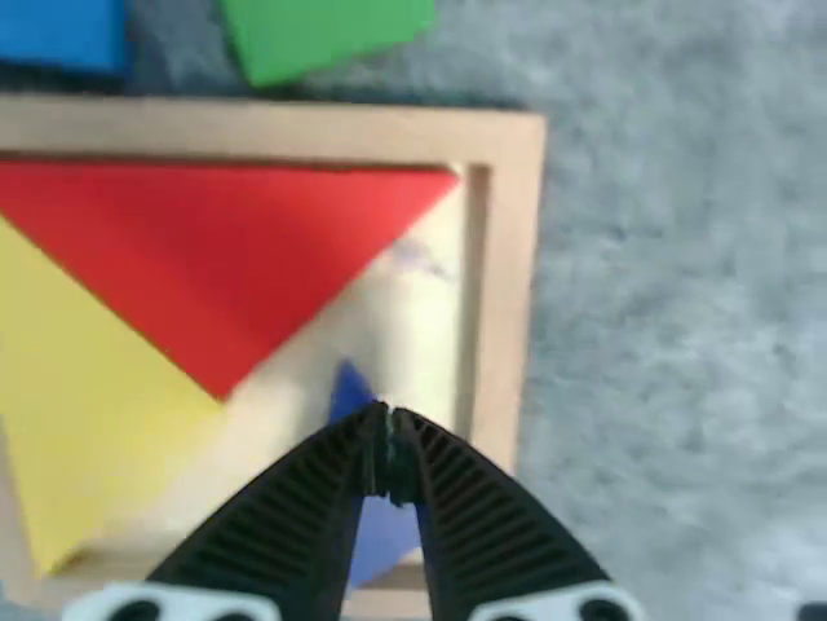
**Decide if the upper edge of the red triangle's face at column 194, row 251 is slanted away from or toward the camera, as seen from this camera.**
Toward

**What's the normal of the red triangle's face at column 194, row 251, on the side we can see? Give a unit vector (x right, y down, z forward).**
[-0.05, 0.32, -0.95]

